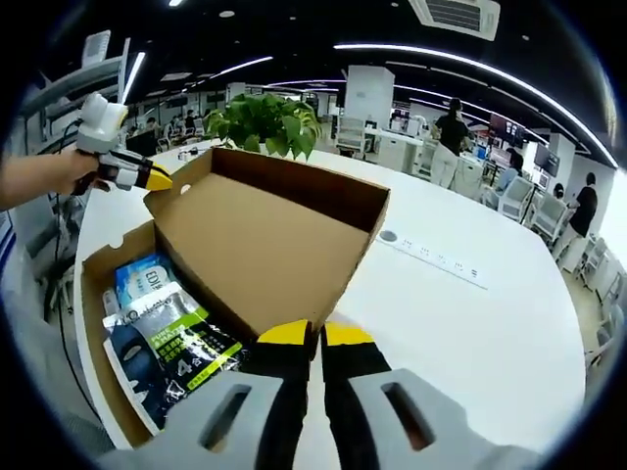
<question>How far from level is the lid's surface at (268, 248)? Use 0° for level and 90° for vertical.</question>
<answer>18°.</answer>
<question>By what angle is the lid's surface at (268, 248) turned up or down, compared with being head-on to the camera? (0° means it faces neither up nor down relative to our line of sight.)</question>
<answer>37° up.</answer>
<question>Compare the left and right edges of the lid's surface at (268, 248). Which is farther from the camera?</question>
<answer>Left.</answer>
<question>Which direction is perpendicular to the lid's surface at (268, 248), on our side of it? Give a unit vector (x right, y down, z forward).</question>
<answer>(-0.09, -0.63, -0.77)</answer>
